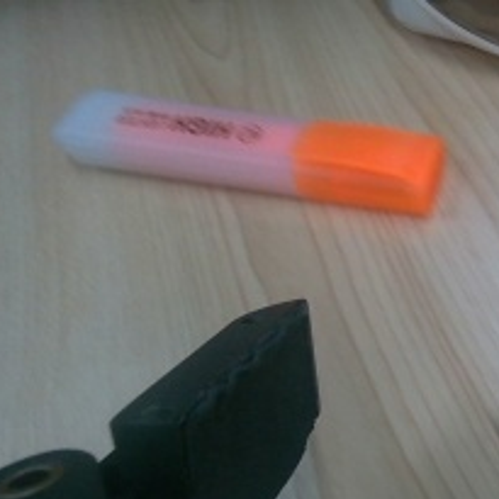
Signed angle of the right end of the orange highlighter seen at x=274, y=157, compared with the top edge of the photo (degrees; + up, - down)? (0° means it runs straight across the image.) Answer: -8
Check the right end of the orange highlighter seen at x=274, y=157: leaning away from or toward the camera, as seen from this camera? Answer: toward
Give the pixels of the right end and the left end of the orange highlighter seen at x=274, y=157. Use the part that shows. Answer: x=443, y=180 and x=54, y=126
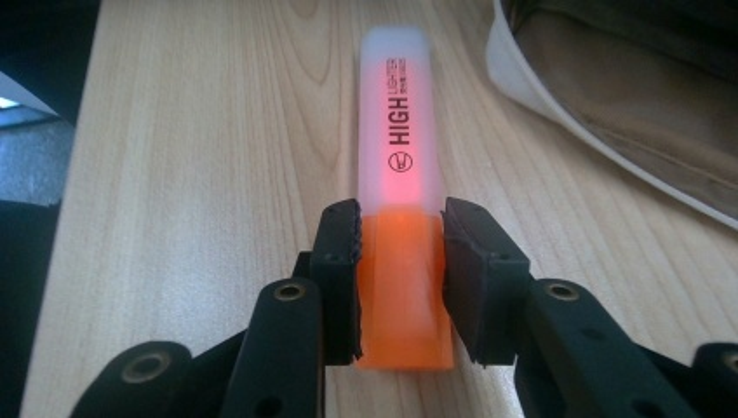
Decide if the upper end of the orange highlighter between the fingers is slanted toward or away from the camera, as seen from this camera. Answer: away
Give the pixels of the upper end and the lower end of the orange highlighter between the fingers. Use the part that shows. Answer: x=398, y=26 and x=404, y=368
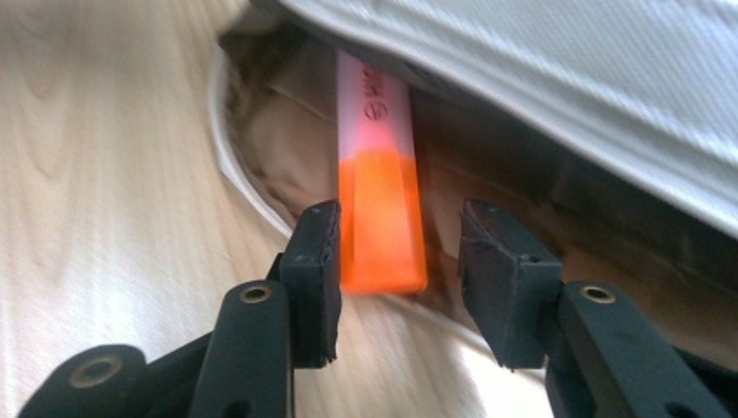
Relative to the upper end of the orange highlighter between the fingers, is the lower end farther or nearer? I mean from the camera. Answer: nearer
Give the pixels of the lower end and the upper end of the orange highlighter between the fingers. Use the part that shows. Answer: x=388, y=294 and x=365, y=50
